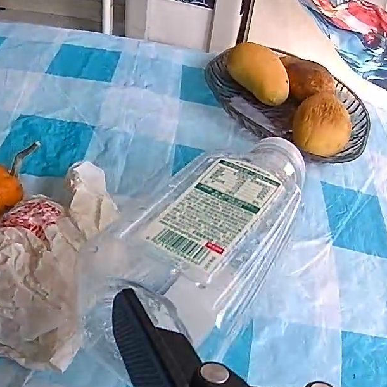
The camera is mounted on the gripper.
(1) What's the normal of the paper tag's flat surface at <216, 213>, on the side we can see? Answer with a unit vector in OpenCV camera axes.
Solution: [0.16, -0.72, -0.67]
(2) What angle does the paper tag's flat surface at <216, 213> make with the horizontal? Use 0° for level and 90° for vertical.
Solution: 6°.
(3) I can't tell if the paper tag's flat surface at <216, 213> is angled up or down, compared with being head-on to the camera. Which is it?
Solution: Up.
